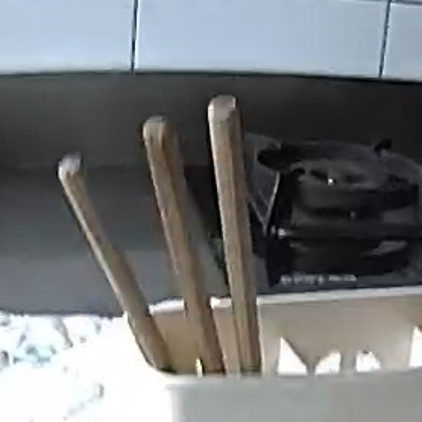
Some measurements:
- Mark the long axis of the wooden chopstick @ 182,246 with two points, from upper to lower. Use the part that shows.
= 151,117 and 215,375
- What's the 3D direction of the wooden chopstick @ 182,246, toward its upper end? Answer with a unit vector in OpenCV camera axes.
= x=-0.16, y=-0.74, z=-0.65
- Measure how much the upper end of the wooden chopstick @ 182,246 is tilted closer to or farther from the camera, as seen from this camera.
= closer by 44°
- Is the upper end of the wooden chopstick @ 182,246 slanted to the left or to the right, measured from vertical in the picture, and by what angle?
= left by 14°
